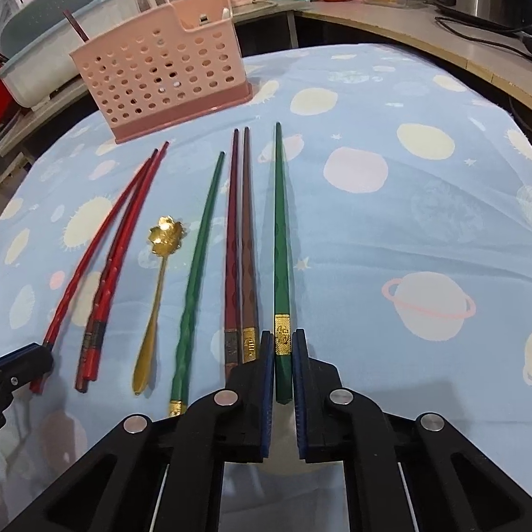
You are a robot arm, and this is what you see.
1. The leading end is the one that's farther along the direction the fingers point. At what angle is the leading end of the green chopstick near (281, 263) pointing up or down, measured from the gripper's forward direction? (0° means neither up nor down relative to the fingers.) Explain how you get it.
Ends: upper (278, 122); lower (284, 404)
Axis, lower to upper (right, down, forward): [0.02, -0.76, 0.64]
Fingers: [0.06, -0.25, 0.97]
Result: 36 deg up
